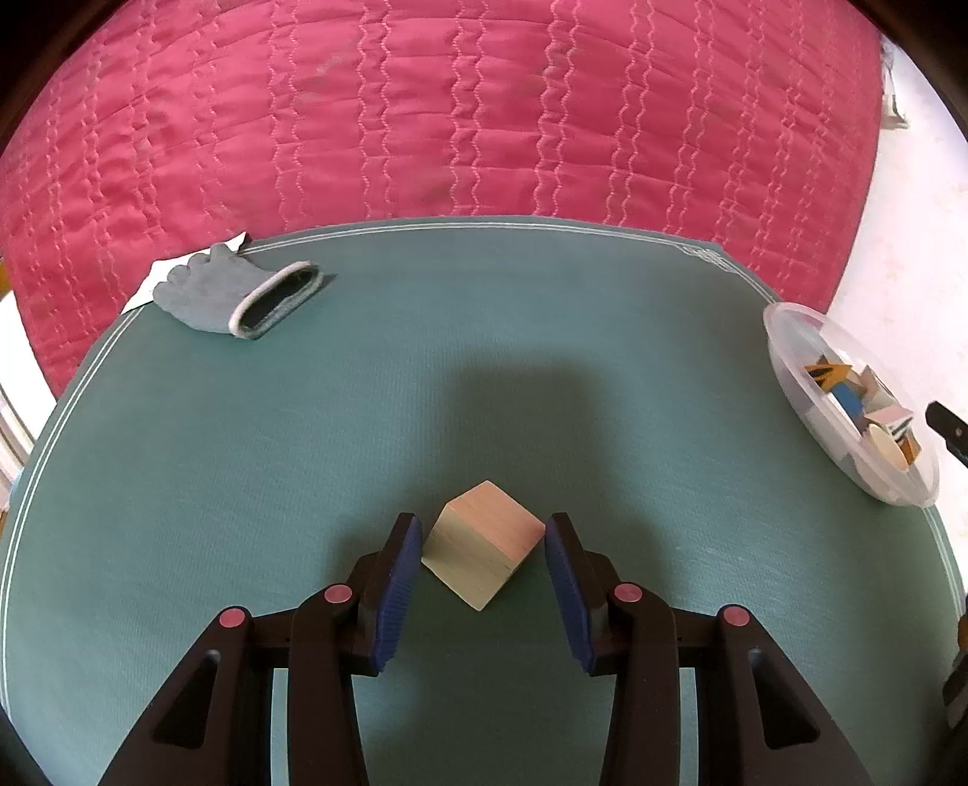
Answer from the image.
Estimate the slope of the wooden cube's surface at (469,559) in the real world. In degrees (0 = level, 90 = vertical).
55°.
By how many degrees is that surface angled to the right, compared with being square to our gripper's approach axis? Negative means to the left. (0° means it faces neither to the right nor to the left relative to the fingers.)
-27
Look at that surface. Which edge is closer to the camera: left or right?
Right.
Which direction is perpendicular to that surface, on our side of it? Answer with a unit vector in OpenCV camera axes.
[-0.45, 0.03, -0.89]
